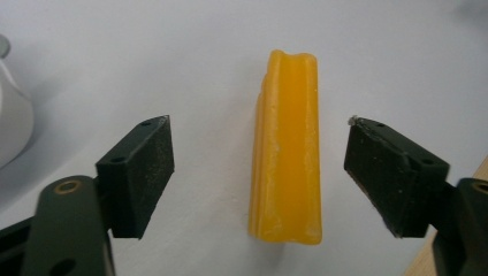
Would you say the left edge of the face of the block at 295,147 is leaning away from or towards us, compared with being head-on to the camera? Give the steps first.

Normal (right, down, forward): x=0.08, y=-0.33, z=-0.94
Result: towards us

